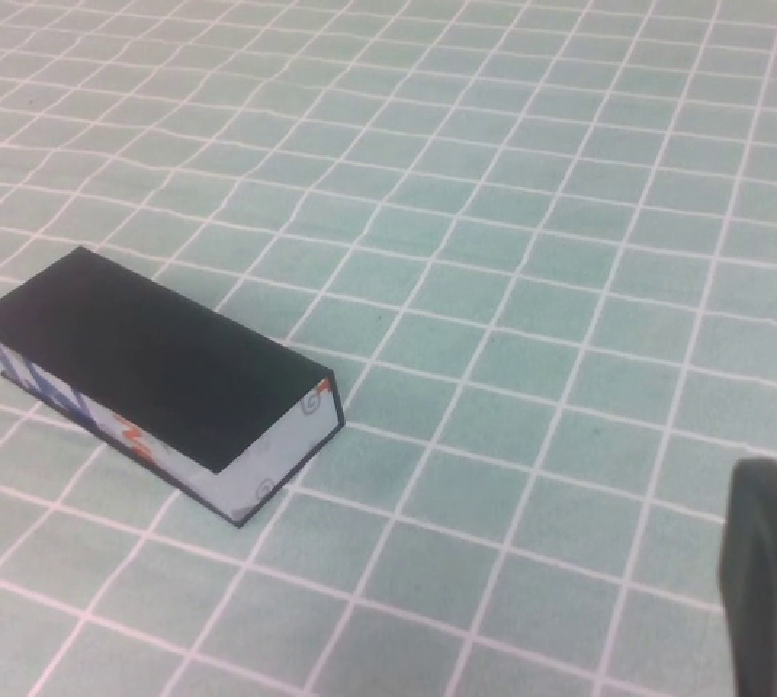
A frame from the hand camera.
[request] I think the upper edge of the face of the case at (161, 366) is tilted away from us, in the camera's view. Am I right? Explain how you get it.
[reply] Normal (right, down, forward): [-0.12, -0.72, -0.69]
Result: Yes.
